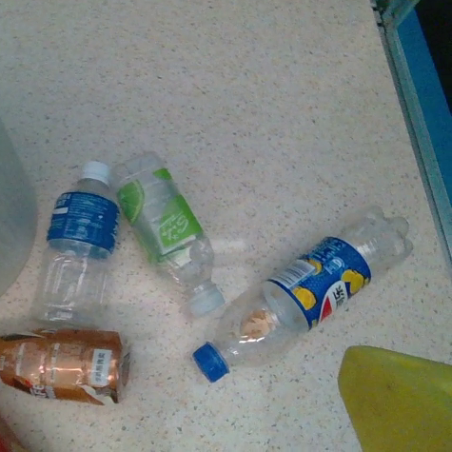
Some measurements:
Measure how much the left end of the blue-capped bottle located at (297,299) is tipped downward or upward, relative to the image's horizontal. 36° down
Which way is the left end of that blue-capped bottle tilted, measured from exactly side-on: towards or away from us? towards
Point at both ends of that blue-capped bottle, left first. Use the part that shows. (200,369) and (406,220)
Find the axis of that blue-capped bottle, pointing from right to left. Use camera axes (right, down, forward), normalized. [-0.79, 0.54, -0.29]
